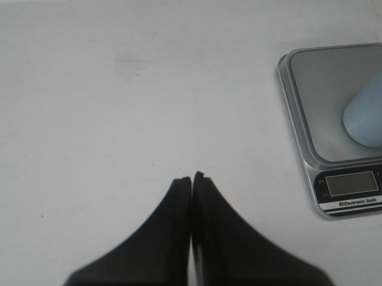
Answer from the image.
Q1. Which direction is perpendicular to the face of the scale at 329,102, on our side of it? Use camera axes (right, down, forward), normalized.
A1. x=0.05, y=-0.31, z=-0.95

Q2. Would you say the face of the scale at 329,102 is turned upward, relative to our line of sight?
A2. yep

